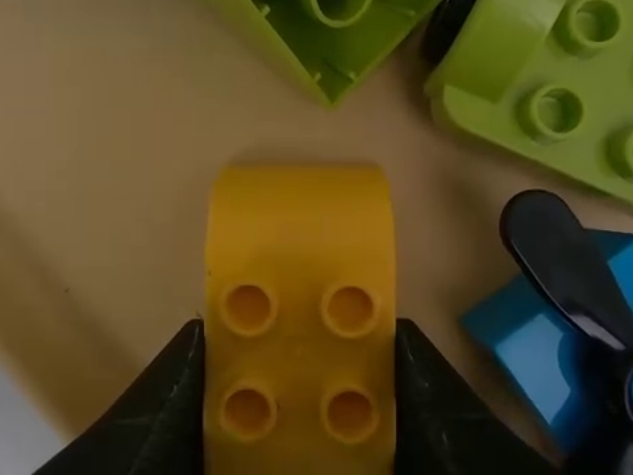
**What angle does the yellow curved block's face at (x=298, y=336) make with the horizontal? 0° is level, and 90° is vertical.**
2°

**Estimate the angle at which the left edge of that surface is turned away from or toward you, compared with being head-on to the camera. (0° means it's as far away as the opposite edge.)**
Away by 2°

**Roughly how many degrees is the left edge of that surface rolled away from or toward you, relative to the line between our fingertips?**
Away by 3°

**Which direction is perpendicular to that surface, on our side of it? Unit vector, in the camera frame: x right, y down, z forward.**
[0.00, 0.04, -1.00]

